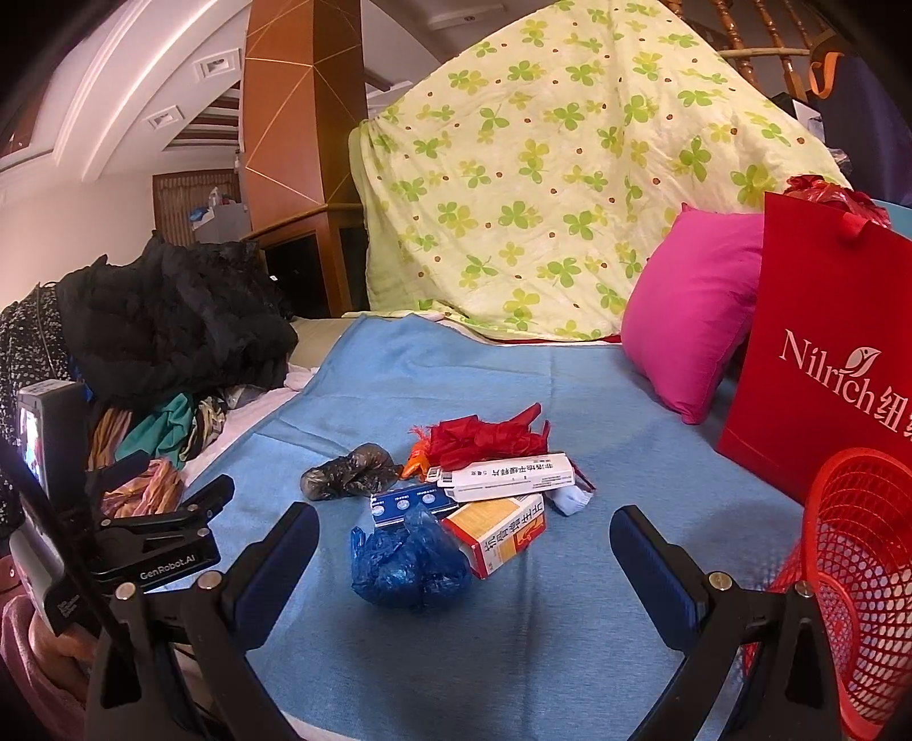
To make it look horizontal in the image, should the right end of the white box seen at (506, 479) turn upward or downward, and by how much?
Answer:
turn it 10 degrees down
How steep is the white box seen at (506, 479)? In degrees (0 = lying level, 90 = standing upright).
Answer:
4 degrees
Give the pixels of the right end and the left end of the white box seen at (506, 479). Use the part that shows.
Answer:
(575, 466) and (437, 489)
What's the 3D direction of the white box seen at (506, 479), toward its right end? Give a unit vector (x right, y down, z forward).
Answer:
[0.98, -0.17, -0.07]
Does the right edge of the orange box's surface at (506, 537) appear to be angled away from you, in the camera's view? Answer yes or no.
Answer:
yes
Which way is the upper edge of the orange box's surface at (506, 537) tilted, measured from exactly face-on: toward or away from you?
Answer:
toward
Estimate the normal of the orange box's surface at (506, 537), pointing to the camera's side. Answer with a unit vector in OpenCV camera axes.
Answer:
[0.59, 0.18, -0.79]
